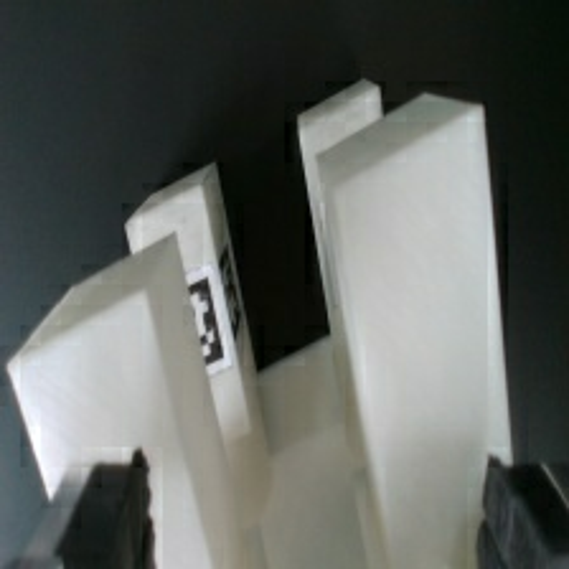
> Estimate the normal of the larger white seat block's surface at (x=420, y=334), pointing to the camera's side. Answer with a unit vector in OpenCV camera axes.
[0.01, 0.32, -0.95]
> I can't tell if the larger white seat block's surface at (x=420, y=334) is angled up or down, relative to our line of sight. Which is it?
down
